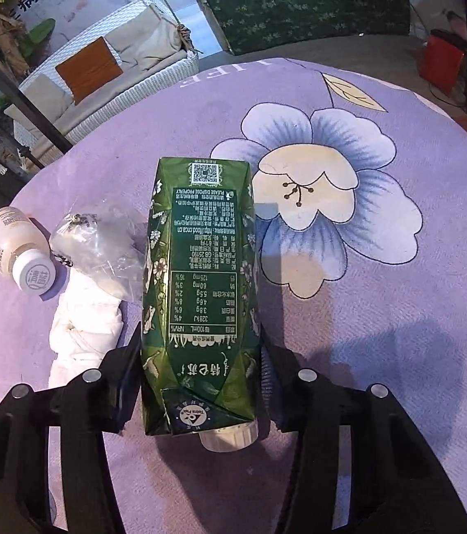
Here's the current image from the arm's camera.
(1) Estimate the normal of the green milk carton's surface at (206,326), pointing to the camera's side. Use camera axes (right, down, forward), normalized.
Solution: [0.20, -0.18, -0.96]
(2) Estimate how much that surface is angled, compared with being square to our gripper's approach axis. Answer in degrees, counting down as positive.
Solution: -25
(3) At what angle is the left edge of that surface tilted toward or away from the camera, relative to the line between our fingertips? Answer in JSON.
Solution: {"direction": "toward", "degrees": 4}
